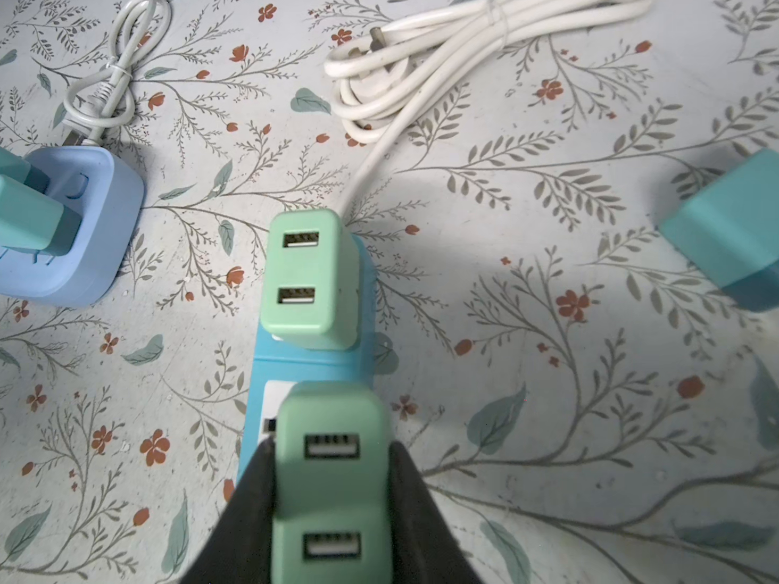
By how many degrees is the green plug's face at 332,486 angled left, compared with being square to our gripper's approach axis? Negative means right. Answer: -2
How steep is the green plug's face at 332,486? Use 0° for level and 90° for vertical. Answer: 18°
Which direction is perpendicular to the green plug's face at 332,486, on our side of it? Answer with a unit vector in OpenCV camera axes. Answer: (0.18, -0.13, -0.97)
